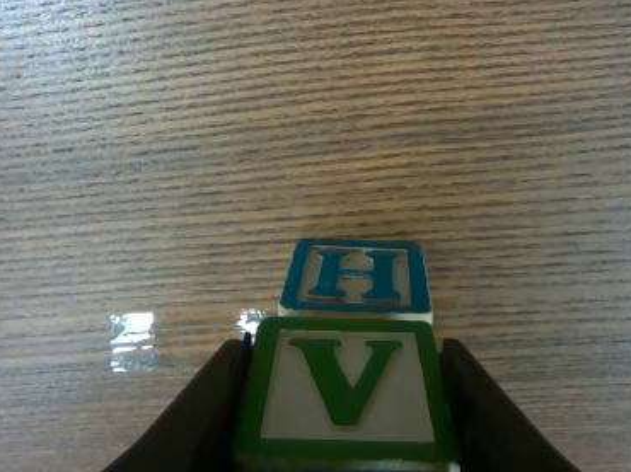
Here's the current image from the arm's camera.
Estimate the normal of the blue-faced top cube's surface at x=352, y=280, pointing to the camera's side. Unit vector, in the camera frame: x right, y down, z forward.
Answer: x=0.00, y=-0.89, z=-0.46
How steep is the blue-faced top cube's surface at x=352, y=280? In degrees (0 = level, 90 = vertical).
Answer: 89 degrees
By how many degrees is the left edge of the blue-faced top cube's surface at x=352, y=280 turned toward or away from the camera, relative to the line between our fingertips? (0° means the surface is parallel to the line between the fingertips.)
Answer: Toward by 1 degree
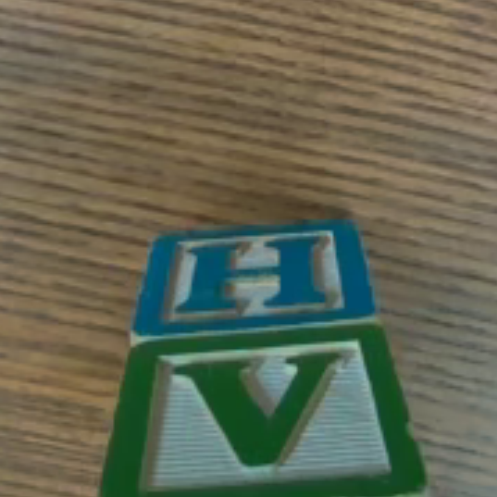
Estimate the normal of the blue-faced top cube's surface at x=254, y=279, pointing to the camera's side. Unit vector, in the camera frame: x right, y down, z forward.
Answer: x=-0.14, y=-0.89, z=-0.44
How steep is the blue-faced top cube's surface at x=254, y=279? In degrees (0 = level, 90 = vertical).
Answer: 89 degrees
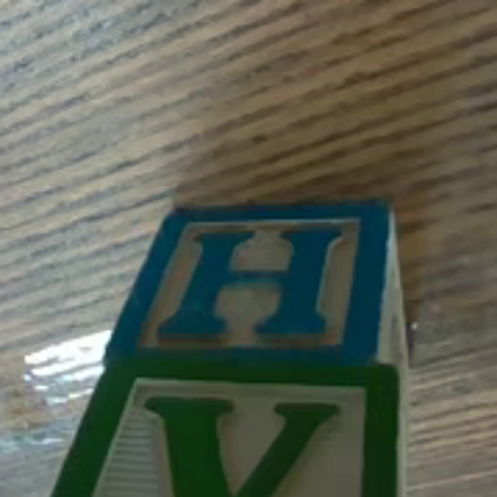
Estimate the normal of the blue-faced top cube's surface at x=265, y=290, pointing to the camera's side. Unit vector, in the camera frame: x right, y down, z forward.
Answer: x=-0.15, y=-0.81, z=-0.57
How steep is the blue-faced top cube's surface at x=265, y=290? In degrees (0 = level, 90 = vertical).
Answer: 90 degrees
